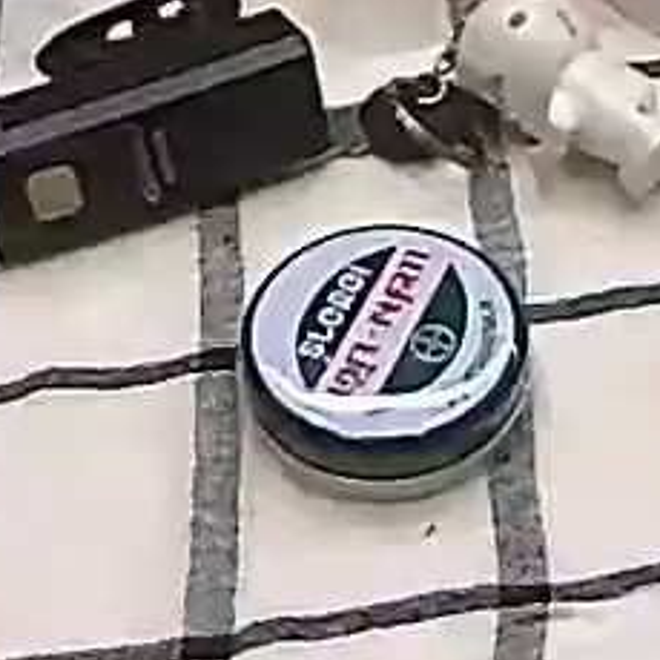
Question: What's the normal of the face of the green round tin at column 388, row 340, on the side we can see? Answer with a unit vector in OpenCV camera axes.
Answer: [-0.03, -0.57, -0.82]

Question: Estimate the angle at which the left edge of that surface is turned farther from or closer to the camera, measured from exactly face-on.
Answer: Farther from the camera by 1°.

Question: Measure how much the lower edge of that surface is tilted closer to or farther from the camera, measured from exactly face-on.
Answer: Closer to the camera by 34°.

